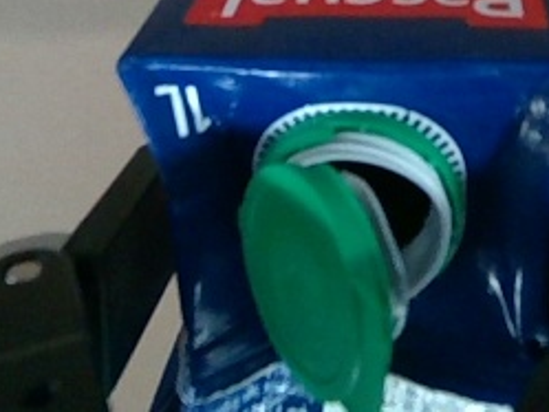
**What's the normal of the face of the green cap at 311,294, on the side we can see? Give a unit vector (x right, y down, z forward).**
[-0.72, 0.41, -0.56]

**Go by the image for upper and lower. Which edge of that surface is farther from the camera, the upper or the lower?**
lower

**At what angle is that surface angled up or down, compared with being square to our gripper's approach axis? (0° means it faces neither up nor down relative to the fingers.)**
down by 7 degrees

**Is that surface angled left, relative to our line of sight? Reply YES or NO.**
YES

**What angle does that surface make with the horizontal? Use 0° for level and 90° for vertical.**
36 degrees

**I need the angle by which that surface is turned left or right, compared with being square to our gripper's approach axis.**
left by 38 degrees

